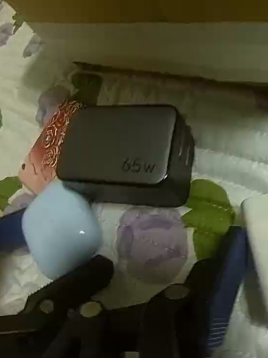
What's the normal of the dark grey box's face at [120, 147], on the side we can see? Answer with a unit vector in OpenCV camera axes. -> x=-0.40, y=-0.28, z=-0.87
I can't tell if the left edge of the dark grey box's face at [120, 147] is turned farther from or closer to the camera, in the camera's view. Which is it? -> Farther
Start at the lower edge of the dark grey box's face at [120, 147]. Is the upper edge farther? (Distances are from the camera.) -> Yes
